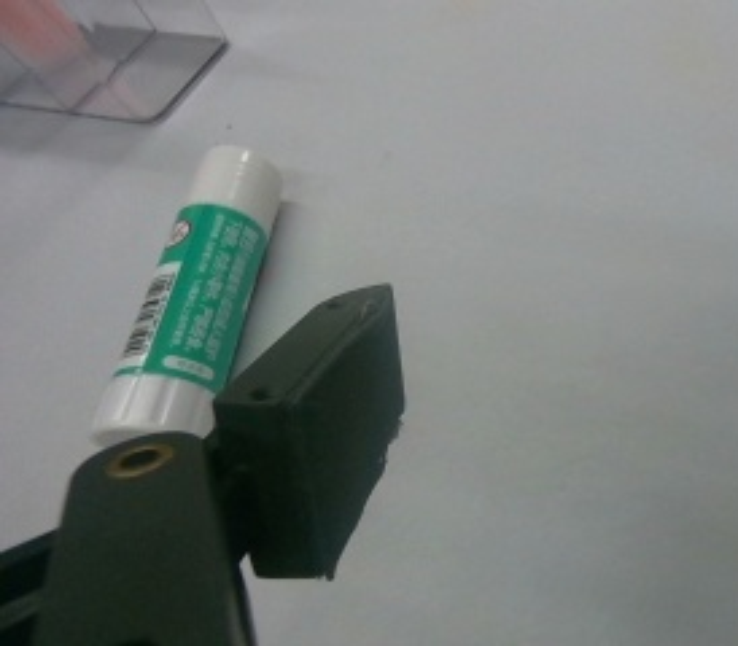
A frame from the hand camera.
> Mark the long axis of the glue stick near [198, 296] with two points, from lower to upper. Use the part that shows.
[143, 451] and [250, 152]
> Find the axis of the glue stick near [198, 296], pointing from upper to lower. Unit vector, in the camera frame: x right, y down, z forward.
[-0.14, 0.85, -0.50]
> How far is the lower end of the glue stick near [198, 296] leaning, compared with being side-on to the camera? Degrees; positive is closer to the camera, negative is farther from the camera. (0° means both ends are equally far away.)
31
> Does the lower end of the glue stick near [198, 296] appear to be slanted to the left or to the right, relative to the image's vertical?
left
